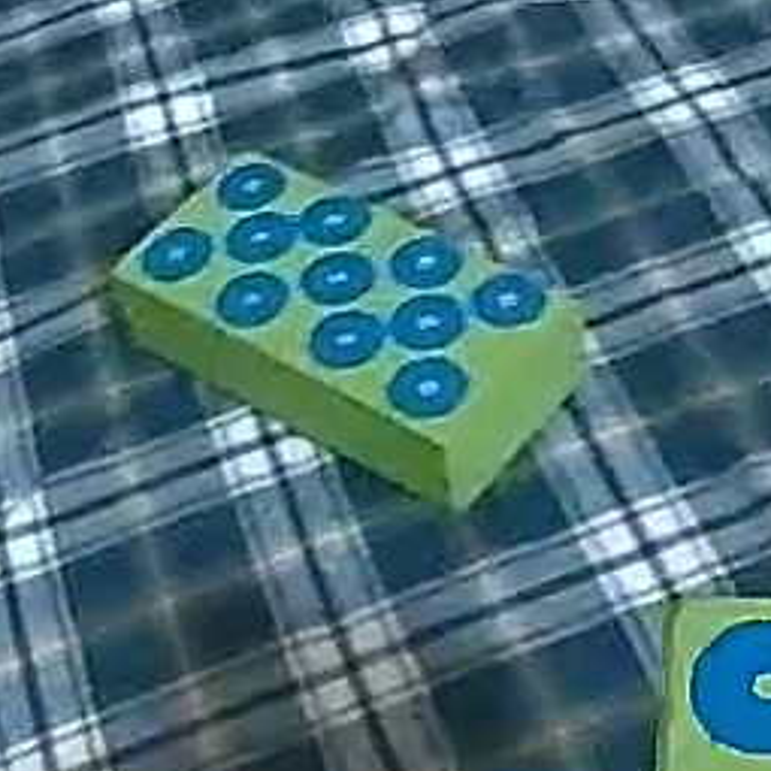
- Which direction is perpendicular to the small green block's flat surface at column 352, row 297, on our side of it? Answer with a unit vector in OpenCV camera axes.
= (-0.17, -0.67, -0.72)
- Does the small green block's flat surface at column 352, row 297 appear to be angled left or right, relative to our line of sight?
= left
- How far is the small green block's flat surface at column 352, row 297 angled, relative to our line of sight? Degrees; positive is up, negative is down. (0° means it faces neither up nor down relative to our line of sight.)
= 46
